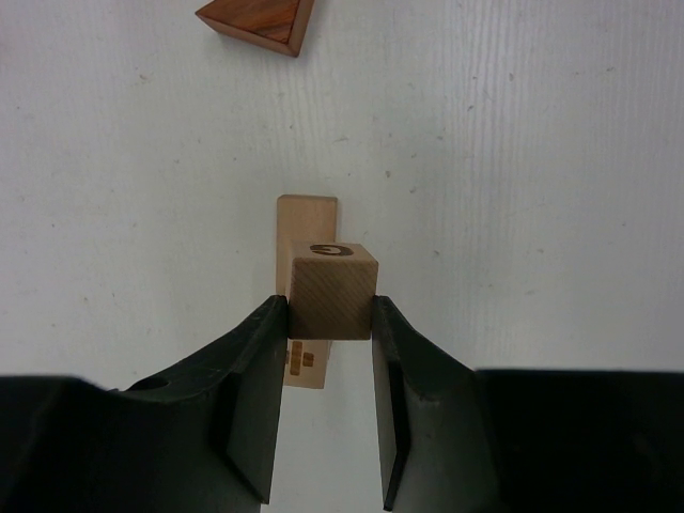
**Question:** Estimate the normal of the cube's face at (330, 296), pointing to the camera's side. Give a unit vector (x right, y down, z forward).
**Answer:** x=0.11, y=0.24, z=-0.96

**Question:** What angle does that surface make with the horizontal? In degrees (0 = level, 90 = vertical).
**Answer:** 9 degrees

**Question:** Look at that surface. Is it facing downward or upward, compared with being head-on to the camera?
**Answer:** down

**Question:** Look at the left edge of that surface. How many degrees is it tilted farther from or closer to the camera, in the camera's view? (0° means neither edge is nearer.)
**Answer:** closer by 5 degrees

